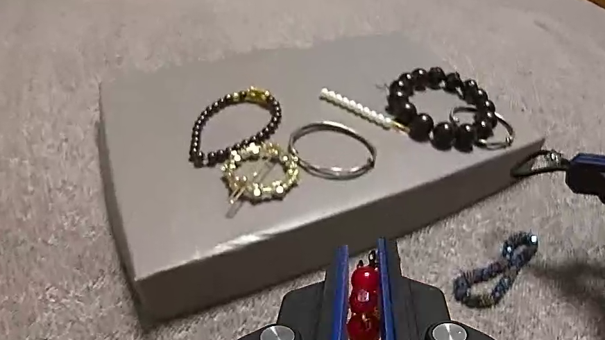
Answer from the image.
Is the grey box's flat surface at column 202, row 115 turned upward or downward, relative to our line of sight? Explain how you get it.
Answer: Normal (right, down, forward): (0.07, -0.76, -0.65)
Result: Up
